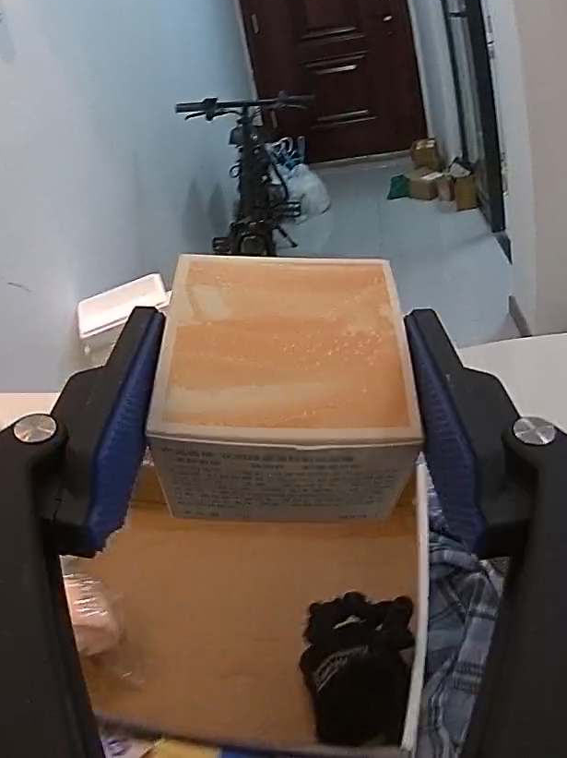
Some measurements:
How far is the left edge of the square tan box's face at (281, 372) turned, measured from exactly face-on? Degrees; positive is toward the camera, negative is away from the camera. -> 2
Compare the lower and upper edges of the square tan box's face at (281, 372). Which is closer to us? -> The lower edge.
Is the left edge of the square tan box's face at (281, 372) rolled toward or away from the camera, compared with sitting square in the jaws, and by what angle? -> 1 degree toward the camera.
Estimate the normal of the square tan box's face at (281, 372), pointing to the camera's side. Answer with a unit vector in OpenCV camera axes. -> x=0.03, y=-0.53, z=-0.85
